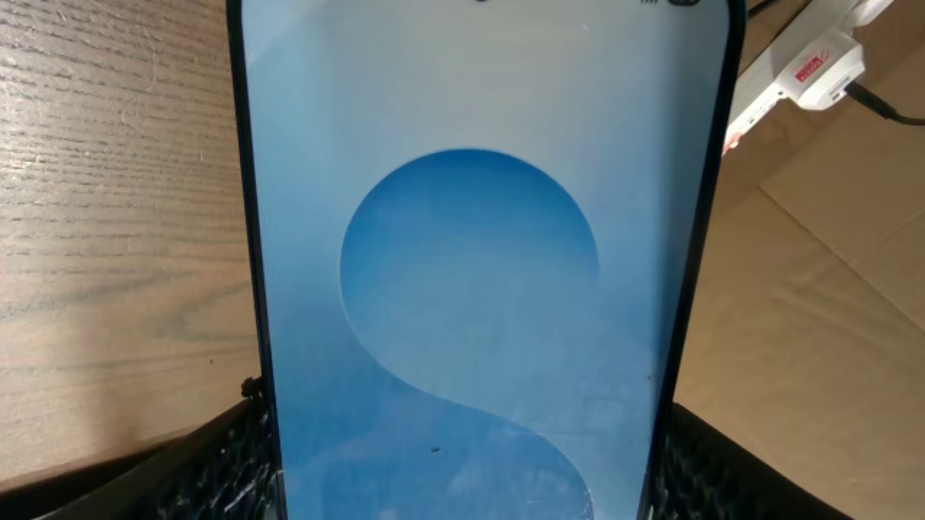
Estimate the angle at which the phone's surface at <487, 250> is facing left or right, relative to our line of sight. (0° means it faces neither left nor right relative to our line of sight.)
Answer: 0 deg
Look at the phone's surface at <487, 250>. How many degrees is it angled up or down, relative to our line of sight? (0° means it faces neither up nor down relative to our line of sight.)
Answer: 16 deg down
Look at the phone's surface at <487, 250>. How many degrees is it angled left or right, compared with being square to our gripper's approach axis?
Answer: 3 deg left
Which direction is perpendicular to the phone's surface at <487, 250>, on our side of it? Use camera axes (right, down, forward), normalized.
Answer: (-0.06, 0.30, -0.95)
